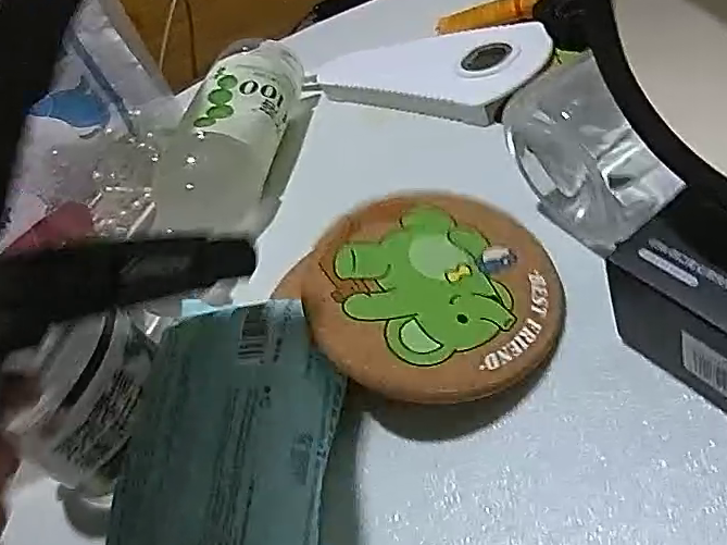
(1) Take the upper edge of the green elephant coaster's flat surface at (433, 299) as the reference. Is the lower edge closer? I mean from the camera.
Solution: yes
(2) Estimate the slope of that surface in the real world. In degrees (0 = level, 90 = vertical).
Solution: 18°
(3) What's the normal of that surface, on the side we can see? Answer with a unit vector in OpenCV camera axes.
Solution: [-0.14, -0.60, -0.79]
